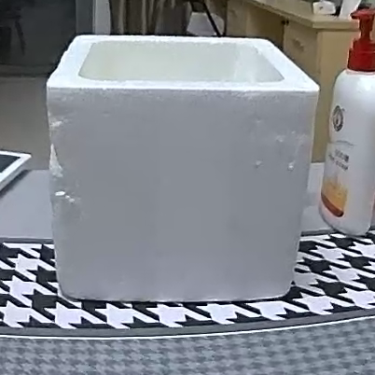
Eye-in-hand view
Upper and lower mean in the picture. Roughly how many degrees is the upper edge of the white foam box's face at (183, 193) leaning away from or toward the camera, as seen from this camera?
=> Toward the camera by 26 deg
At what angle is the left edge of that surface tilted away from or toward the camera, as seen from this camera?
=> Toward the camera by 4 deg
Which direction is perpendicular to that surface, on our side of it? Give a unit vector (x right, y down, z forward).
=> x=0.07, y=0.42, z=-0.90
